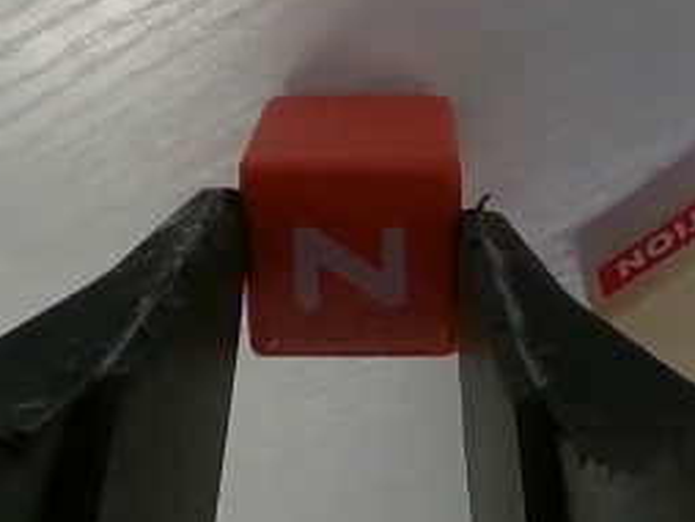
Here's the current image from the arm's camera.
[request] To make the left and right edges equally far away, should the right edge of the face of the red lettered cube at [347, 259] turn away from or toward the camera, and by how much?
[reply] Turn it 2 degrees toward the camera
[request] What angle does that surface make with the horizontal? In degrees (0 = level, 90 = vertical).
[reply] 6 degrees
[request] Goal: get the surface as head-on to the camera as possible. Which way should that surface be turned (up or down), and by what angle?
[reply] Turn it 27 degrees up
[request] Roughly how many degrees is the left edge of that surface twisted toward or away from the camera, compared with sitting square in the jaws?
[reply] 4 degrees toward
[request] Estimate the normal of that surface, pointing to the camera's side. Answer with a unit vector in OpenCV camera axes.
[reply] (0.03, 0.45, -0.89)
